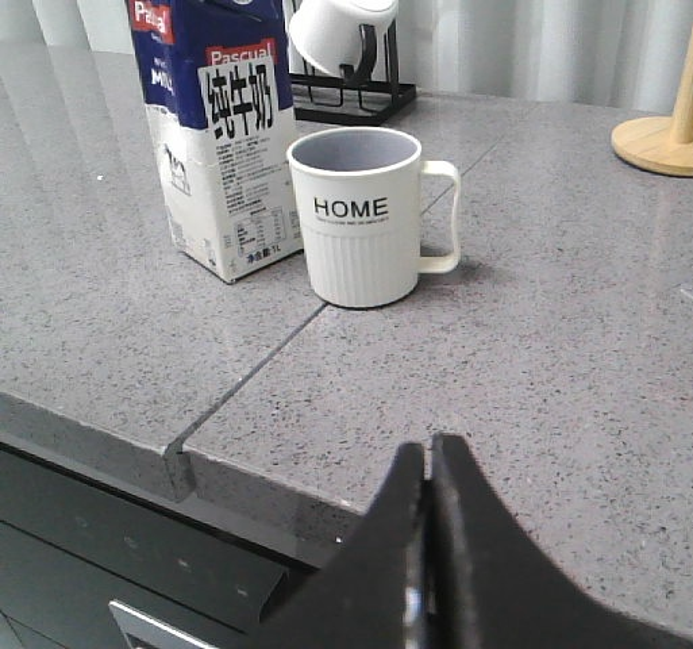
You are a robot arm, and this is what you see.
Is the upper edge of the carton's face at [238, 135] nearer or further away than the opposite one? Nearer
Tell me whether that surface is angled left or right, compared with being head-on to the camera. Right
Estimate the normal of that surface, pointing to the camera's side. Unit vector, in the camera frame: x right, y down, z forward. [0.63, 0.46, -0.63]
